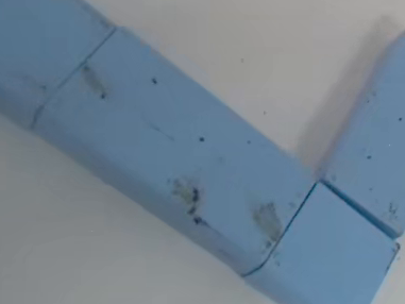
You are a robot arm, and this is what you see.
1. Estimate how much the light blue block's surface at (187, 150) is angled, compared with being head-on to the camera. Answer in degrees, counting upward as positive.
16
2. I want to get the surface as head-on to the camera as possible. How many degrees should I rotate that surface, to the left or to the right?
Turn it 13° to the left
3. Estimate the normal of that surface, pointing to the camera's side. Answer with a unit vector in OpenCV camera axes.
(0.24, -0.26, -0.93)
